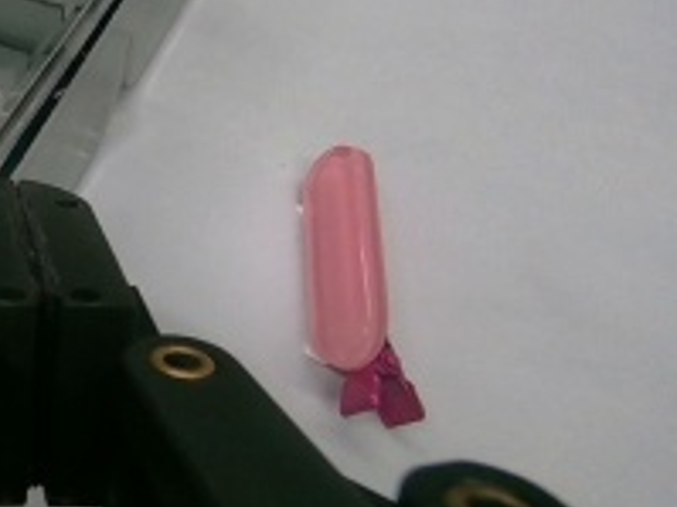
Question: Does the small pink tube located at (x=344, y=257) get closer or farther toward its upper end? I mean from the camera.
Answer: Farther.

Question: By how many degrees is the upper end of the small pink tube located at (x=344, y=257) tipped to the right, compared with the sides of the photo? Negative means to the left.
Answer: -4

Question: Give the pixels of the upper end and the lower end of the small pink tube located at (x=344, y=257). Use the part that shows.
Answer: (x=336, y=147) and (x=351, y=369)

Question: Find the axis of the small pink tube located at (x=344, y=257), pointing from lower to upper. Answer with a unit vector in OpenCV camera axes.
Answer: [-0.04, -0.89, 0.46]

